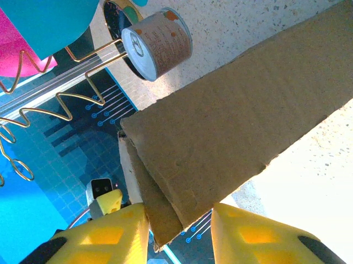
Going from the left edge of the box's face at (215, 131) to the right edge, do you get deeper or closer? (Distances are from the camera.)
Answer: Deeper
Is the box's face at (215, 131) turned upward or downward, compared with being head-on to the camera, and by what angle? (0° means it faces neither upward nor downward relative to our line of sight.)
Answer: Up by 14 deg
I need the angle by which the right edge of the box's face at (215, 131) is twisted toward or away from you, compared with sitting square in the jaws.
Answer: Away by 13 deg
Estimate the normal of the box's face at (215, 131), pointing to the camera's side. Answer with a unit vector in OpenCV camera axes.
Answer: [0.21, -0.23, -0.95]
